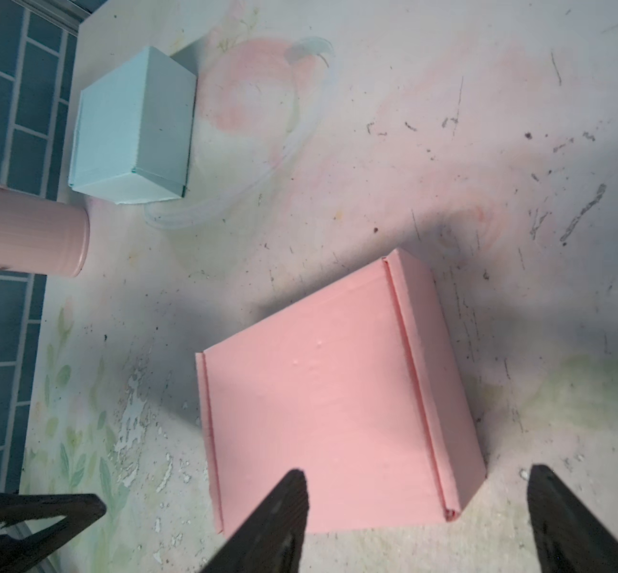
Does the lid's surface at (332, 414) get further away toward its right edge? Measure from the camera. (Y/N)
N
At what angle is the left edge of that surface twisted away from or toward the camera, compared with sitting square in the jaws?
29° away
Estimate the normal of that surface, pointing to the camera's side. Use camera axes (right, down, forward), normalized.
(-0.72, -0.11, -0.69)
